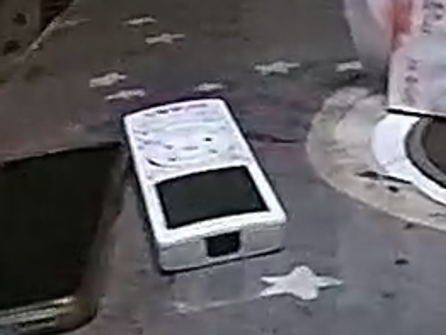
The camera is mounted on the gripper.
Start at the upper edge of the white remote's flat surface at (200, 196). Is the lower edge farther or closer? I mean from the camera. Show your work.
Normal (right, down, forward): (-0.09, -0.94, -0.34)
Result: closer
